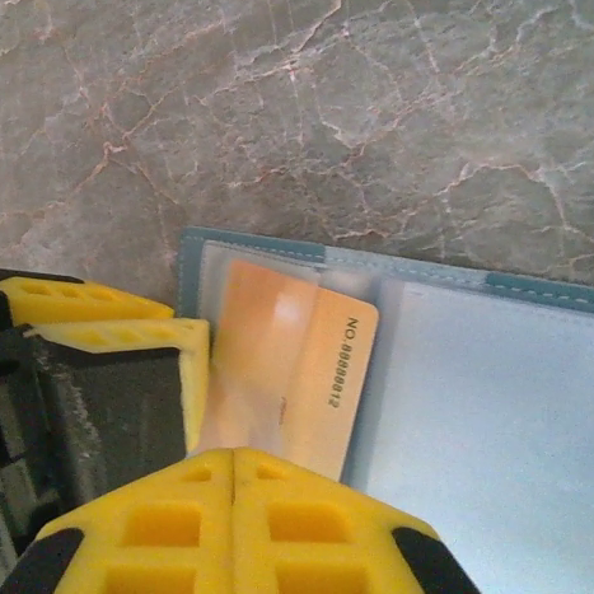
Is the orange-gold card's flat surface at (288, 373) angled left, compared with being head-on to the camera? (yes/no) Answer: Yes.
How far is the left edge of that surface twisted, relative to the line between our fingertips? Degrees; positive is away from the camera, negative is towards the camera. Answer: 42
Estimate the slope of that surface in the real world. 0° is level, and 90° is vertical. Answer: 5°.
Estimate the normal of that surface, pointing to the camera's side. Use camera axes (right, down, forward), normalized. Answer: x=-0.57, y=0.05, z=-0.82
